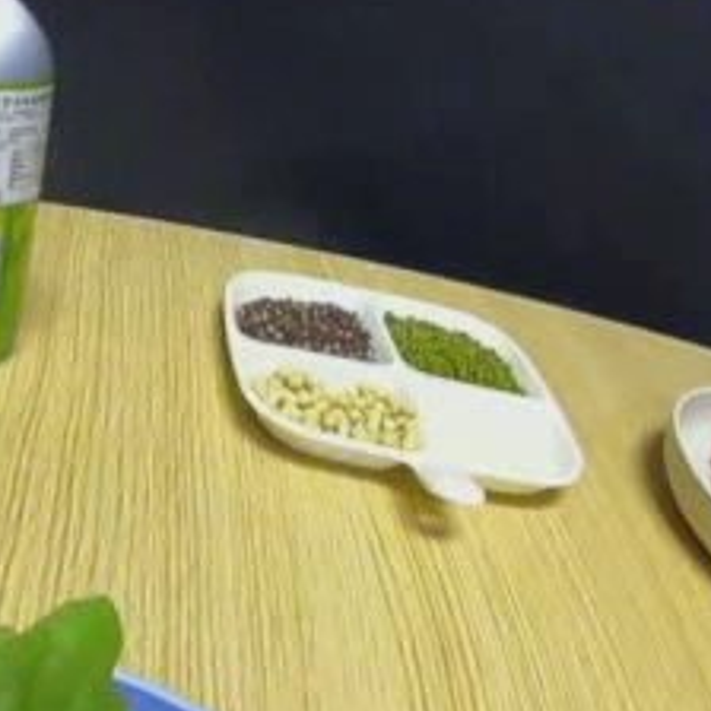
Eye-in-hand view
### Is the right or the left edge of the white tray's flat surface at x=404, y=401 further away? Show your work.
Normal (right, down, forward): [0.27, -0.85, -0.45]
Result: the right edge

